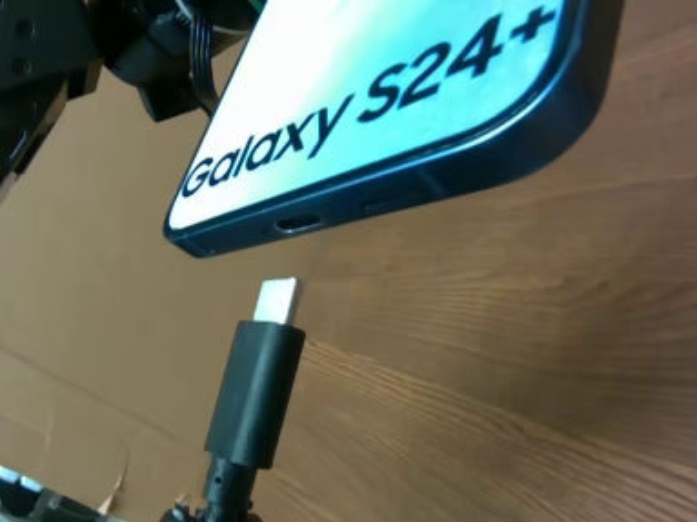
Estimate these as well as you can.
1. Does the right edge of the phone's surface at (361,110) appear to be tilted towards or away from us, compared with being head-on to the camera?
towards
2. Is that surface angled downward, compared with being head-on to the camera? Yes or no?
no
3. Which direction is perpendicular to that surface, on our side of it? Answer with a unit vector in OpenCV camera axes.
(-0.63, -0.49, -0.60)
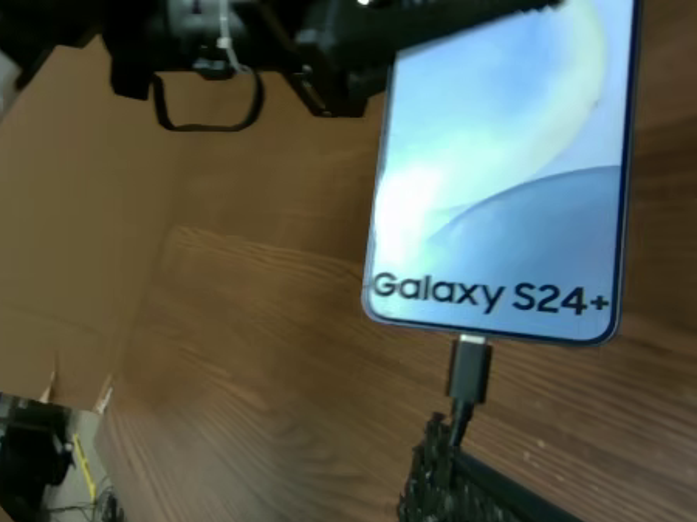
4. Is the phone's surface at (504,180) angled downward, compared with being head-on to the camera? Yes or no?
no
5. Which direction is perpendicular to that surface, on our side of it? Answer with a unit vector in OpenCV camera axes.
(-0.29, -0.21, -0.93)
